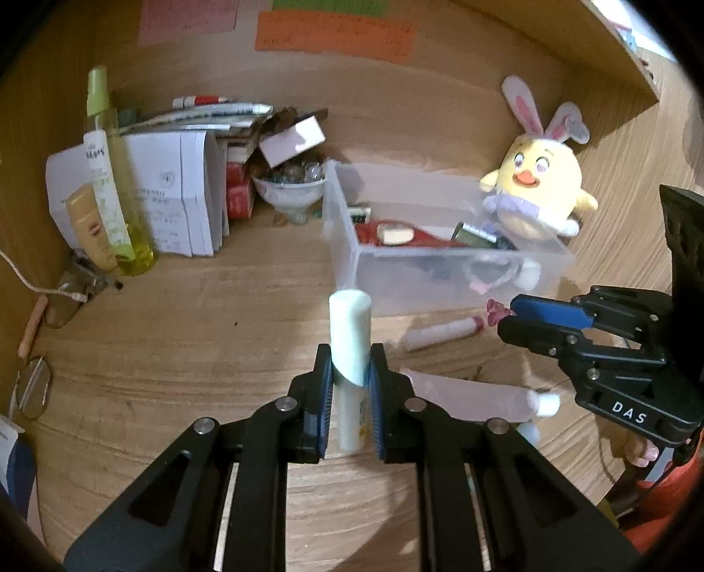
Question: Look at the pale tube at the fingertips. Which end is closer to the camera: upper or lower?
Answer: Upper.

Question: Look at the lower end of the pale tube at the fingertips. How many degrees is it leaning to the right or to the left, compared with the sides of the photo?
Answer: 0 degrees.

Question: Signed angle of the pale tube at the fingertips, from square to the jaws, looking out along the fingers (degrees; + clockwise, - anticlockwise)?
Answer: 0

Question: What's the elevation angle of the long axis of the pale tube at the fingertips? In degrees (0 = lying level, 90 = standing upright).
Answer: 67 degrees.

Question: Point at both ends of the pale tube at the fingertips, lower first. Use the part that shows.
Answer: (351, 451) and (351, 289)

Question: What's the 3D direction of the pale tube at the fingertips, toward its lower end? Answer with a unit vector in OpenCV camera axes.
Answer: x=0.00, y=0.92, z=0.39

